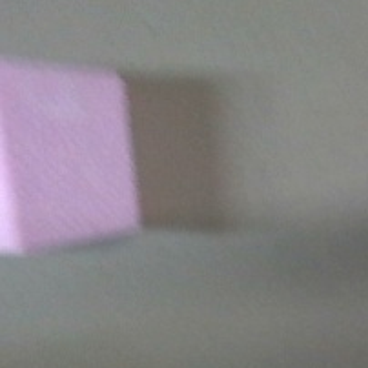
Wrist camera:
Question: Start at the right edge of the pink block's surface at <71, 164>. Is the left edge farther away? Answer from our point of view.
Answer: No

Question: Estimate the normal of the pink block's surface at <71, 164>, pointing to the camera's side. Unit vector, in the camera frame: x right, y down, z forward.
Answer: (0.85, 0.00, -0.52)

